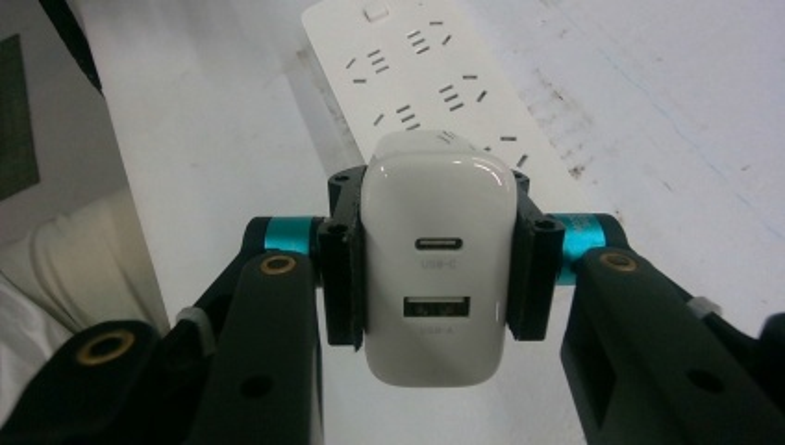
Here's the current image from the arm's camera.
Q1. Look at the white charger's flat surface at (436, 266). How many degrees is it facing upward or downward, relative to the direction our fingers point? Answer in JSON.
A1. {"direction": "up", "degrees": 1}

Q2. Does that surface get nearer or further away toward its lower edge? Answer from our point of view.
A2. Further away.

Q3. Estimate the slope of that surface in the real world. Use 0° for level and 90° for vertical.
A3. 35°.

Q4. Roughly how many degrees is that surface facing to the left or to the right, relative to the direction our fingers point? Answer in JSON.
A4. {"direction": "left", "degrees": 1}

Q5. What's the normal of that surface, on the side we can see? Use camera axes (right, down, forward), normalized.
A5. (-0.02, 0.28, -0.96)

